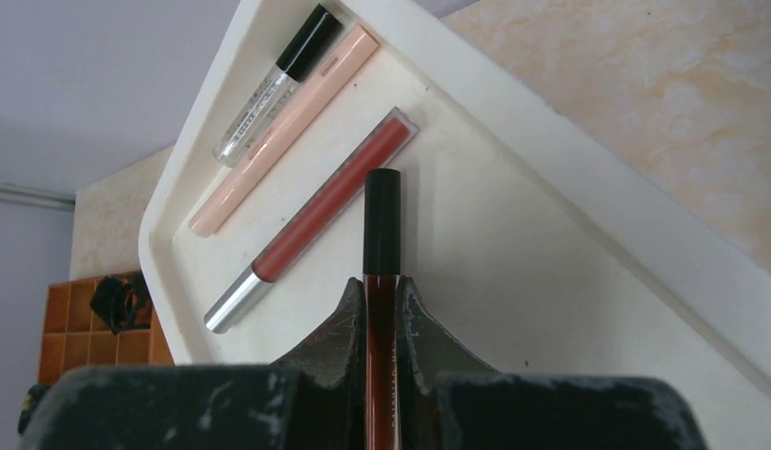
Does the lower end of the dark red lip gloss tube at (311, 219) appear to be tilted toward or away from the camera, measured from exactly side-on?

Away

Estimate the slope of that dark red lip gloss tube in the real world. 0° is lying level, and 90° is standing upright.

1 deg

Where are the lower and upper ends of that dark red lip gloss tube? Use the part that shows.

(211, 331) and (405, 115)

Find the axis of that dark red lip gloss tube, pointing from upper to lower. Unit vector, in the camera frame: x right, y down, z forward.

[-0.67, 0.69, 0.27]

